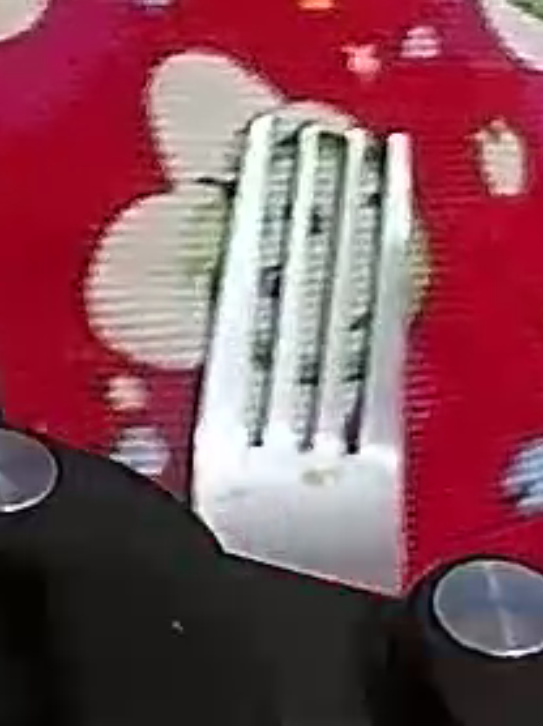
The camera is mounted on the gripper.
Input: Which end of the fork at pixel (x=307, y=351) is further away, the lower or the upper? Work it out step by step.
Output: Ends: lower (x=283, y=591); upper (x=322, y=110)
Axis, upper to lower (right, down, forward): (-0.06, 0.97, -0.23)
Result: the upper end
